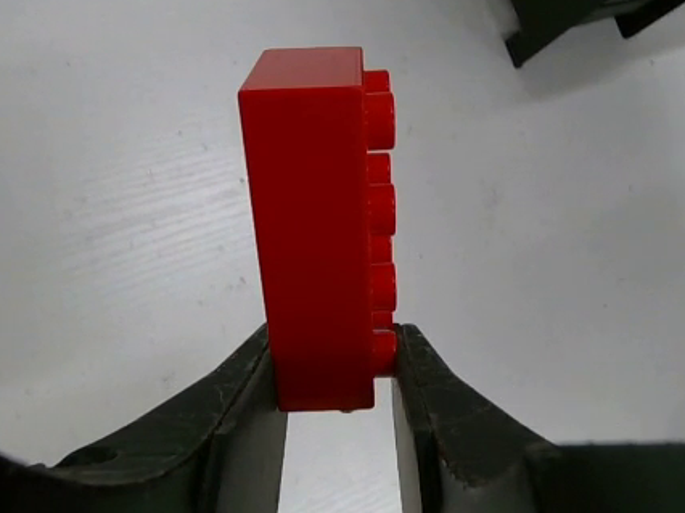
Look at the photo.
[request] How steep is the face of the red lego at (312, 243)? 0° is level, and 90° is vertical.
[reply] 41°
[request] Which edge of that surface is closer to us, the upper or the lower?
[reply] upper
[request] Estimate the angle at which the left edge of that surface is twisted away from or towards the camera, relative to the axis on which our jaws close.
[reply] 0°
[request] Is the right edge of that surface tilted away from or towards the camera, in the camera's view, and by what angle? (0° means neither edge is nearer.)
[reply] towards by 4°
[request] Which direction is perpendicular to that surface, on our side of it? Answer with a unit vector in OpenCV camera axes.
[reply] x=-0.02, y=0.44, z=-0.90
